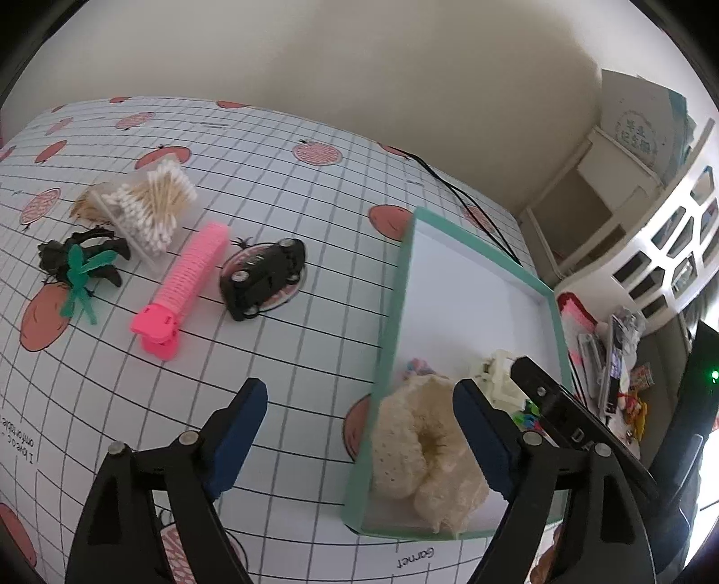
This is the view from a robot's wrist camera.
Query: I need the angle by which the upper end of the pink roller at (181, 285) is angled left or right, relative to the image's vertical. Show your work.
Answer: Ends: upper (223, 223); lower (146, 351)
Result: 31° right.
